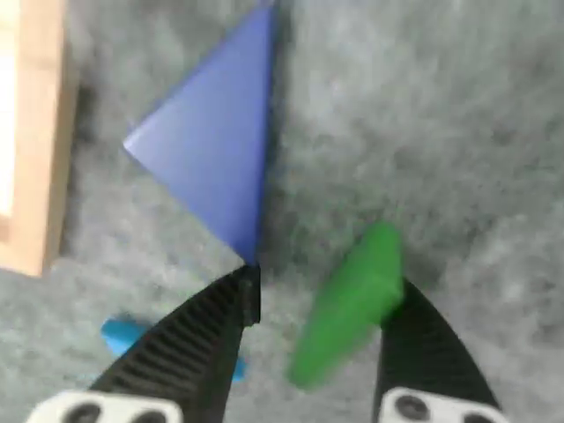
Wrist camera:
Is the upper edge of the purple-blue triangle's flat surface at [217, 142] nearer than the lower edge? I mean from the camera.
yes
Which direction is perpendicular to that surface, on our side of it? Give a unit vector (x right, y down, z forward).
(-0.04, 0.46, -0.89)
